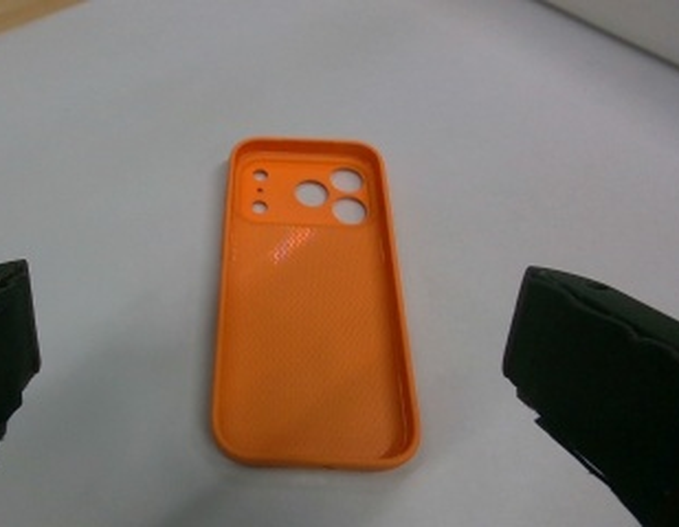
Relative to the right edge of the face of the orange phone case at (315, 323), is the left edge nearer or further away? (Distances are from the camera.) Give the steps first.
Normal (right, down, forward): x=0.21, y=-0.52, z=-0.83
Result: nearer

